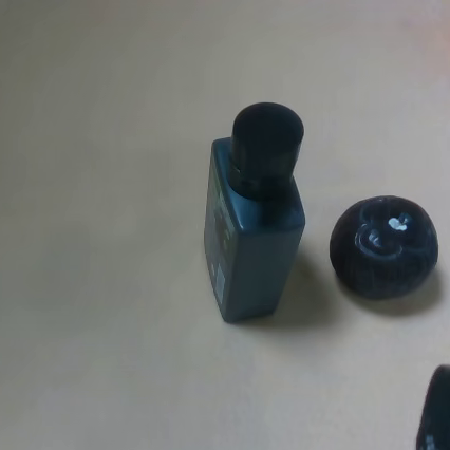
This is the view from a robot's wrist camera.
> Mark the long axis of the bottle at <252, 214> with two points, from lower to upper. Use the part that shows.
<244, 323> and <261, 102>
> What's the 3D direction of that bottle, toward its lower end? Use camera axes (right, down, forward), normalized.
x=-0.02, y=0.75, z=0.66
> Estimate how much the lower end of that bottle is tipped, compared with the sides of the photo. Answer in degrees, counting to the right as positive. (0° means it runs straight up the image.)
-4
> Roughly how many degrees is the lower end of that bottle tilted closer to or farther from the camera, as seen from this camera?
Farther by 42°
